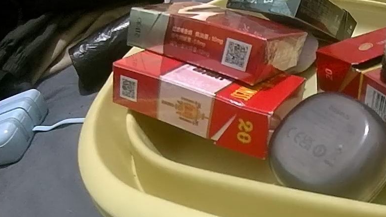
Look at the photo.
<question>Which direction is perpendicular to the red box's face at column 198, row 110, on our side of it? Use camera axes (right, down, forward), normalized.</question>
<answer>x=-0.59, y=0.36, z=-0.73</answer>
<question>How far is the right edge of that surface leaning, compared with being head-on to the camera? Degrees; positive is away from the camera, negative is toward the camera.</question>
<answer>-38</answer>
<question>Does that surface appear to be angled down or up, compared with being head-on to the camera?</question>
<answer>Down.</answer>
